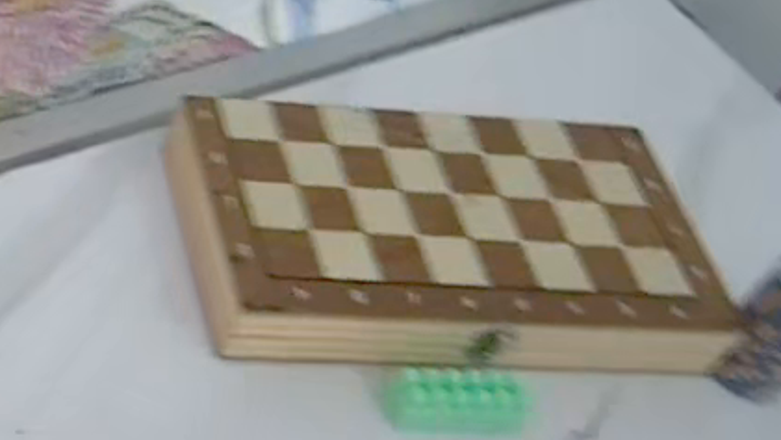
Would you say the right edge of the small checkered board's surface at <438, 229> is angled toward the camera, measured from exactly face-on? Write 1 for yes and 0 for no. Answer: 0
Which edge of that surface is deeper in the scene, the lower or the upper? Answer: upper
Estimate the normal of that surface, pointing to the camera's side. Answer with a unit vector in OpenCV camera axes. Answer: (0.42, -0.66, -0.62)
